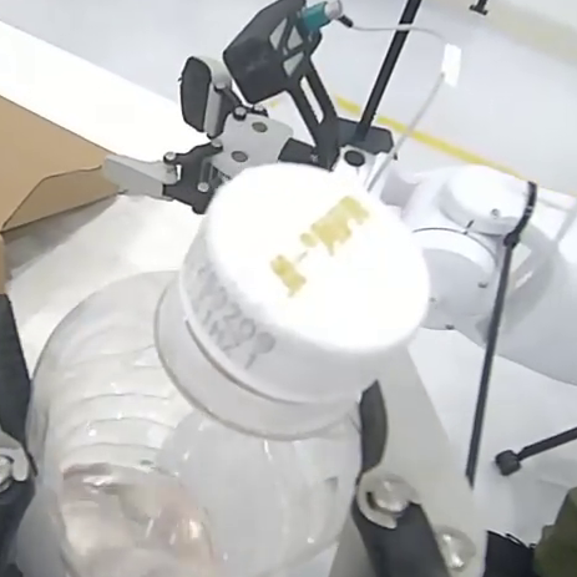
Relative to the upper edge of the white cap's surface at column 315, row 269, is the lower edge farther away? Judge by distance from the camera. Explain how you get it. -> Normal (right, down, forward): (0.31, -0.53, -0.79)
Result: No
